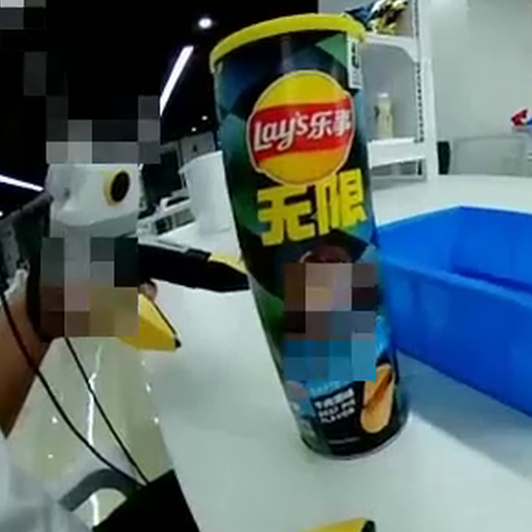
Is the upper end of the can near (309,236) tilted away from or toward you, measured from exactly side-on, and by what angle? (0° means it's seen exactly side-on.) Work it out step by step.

Ends: upper (286,17); lower (367,452)
Axis, lower to upper (right, down, forward): [-0.26, -0.93, -0.25]
Result: toward by 17 degrees

